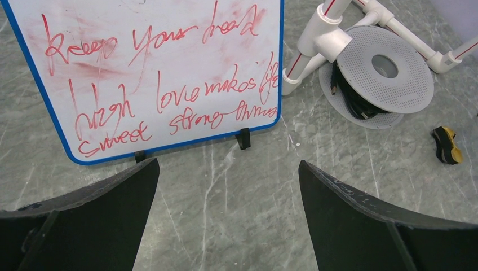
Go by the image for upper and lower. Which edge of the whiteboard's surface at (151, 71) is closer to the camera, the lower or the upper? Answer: the upper edge
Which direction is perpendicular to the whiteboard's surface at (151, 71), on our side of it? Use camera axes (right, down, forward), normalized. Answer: x=0.35, y=0.41, z=-0.84
